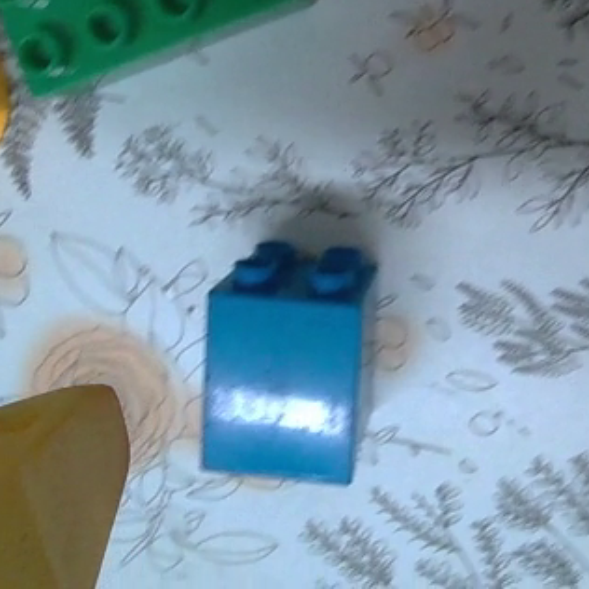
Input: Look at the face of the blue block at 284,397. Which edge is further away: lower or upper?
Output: lower
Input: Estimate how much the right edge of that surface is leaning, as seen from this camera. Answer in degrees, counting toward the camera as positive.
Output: 14
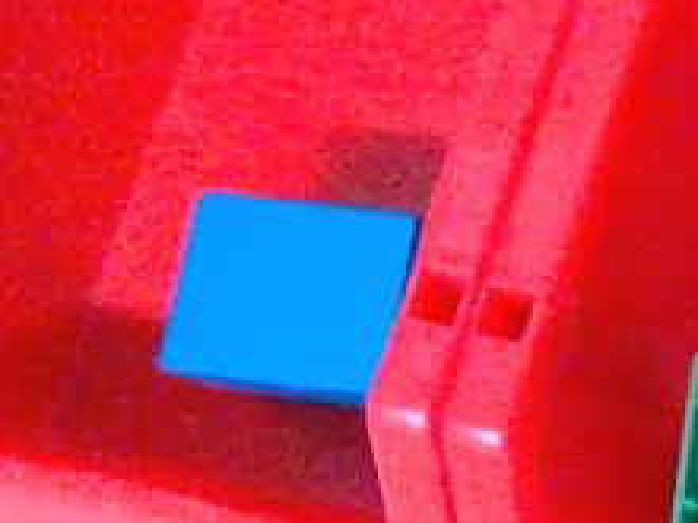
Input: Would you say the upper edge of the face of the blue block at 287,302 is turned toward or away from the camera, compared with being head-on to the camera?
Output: away
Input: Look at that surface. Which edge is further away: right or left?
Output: left
